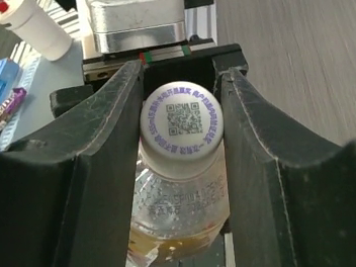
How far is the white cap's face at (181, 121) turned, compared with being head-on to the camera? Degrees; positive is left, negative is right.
-3
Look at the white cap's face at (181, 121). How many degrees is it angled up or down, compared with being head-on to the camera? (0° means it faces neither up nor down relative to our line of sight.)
Up by 19 deg
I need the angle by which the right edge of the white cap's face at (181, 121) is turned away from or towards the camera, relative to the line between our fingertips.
Away from the camera by 4 deg
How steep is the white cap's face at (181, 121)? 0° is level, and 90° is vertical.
33 deg
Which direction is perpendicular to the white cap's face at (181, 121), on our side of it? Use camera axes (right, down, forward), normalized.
[0.05, -0.29, -0.95]
